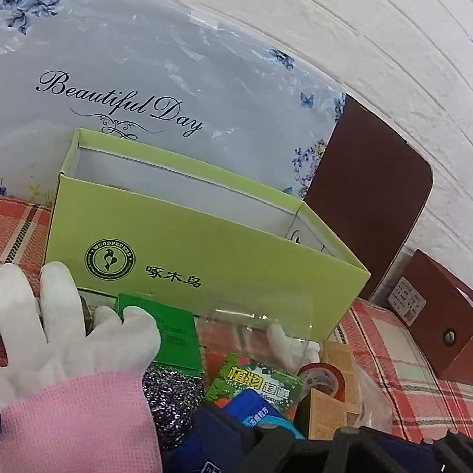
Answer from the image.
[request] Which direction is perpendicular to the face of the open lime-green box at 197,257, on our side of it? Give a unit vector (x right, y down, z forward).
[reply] (0.26, 0.50, -0.82)
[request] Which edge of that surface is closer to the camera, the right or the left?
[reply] the left edge
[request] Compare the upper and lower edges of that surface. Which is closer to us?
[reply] the upper edge
